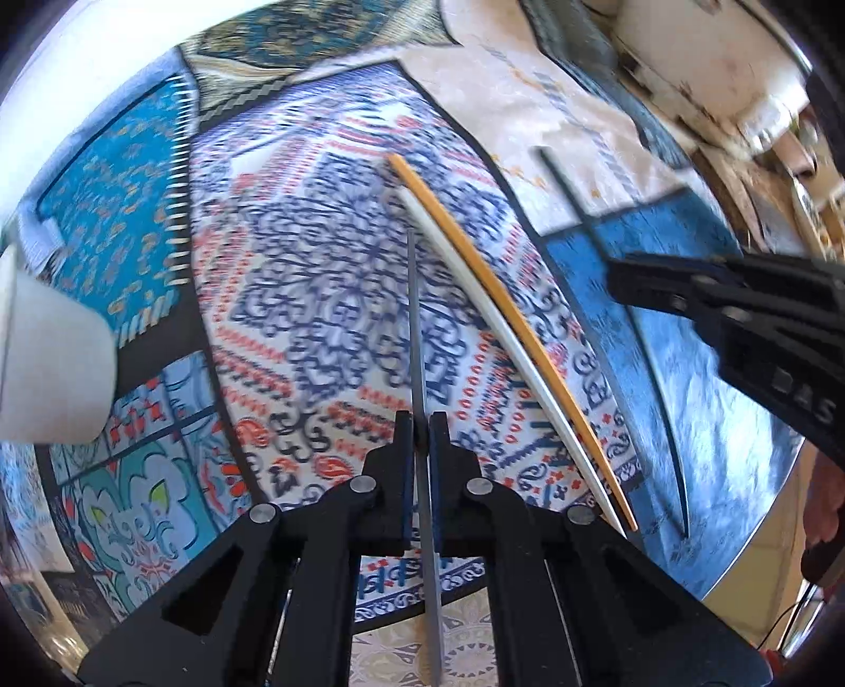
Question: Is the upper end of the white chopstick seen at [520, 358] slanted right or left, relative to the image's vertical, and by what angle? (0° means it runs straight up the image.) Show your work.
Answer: Ends: upper [399, 188]; lower [621, 537]
Result: 33 degrees left.

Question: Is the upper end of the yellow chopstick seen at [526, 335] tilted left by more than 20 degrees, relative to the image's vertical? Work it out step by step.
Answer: Ends: upper [389, 154]; lower [636, 531]
Result: Yes.

